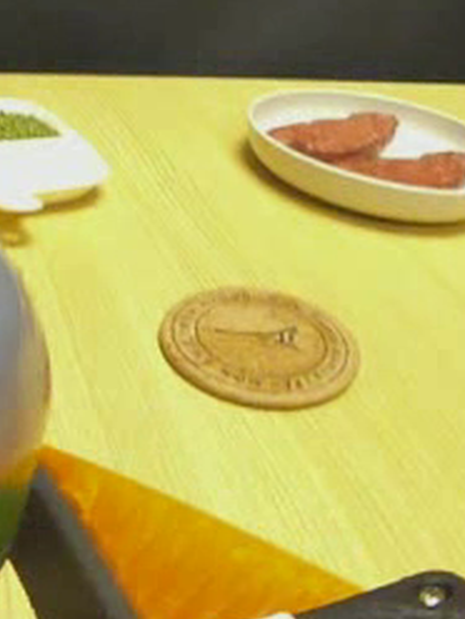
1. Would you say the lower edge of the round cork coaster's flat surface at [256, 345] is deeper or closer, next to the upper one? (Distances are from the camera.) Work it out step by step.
Normal (right, down, forward): x=0.18, y=-0.80, z=-0.57
Result: Closer.
